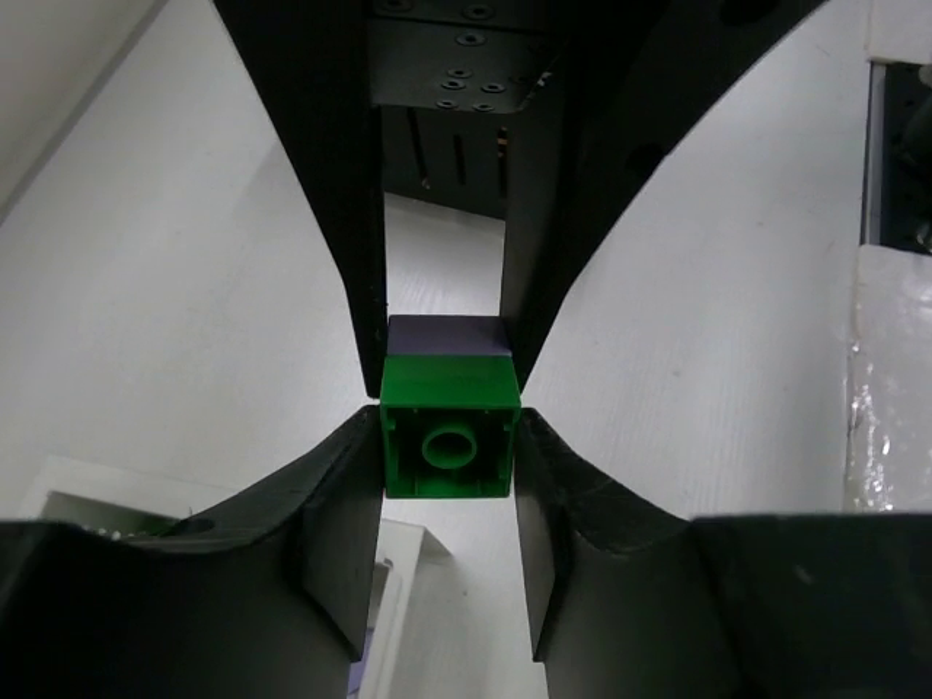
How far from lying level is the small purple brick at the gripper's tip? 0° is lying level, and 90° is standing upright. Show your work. Ends: right (510,336); left (388,336)
Axis, left to right (right, down, forward): [1.00, -0.01, 0.09]
Up: [-0.07, -0.41, -0.91]
Result: 8 deg
